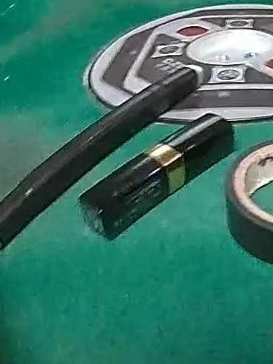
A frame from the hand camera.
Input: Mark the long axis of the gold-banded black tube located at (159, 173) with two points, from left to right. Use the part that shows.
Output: (90, 226) and (232, 124)
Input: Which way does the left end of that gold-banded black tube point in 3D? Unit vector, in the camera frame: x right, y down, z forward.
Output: x=-0.75, y=0.53, z=-0.39
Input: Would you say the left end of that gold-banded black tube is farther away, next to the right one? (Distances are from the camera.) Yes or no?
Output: no
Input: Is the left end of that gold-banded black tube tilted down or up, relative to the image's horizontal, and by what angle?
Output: 36 degrees down
